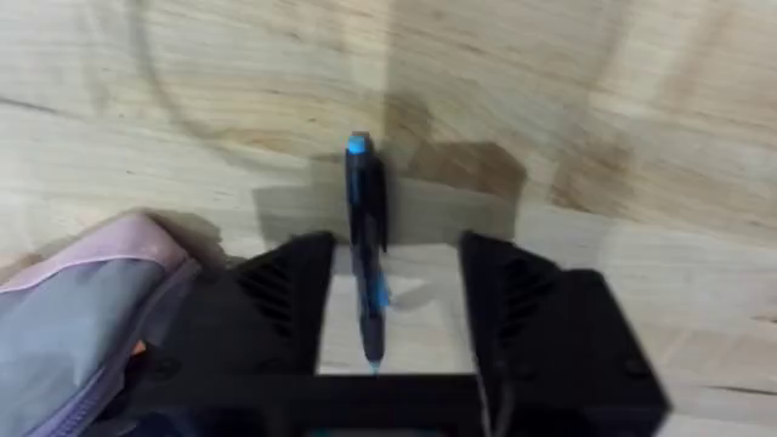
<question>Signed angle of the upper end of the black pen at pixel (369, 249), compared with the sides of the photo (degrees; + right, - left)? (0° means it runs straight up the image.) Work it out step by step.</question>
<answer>Ends: upper (364, 132); lower (373, 371)
Result: -2</answer>
